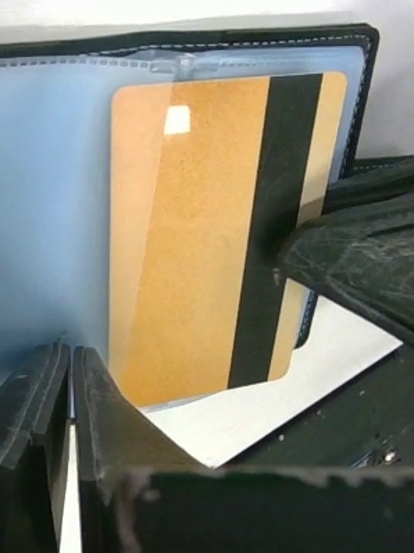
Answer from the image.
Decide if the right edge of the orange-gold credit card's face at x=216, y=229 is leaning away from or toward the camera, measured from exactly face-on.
away
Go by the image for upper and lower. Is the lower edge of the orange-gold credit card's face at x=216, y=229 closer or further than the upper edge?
further
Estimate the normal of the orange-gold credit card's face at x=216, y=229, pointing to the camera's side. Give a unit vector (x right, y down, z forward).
(0.44, 0.44, -0.78)
